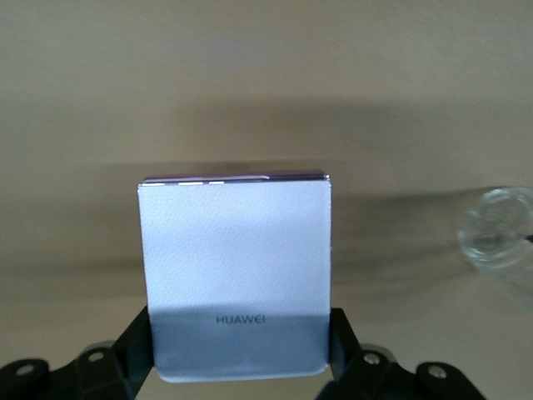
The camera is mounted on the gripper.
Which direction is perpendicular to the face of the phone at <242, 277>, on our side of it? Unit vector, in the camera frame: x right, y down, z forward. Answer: (0.03, 0.14, -0.99)
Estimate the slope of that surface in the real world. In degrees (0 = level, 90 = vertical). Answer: 12 deg
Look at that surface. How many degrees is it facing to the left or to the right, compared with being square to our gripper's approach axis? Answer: right by 2 deg
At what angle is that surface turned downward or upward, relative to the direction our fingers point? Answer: down by 2 deg
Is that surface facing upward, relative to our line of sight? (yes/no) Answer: no
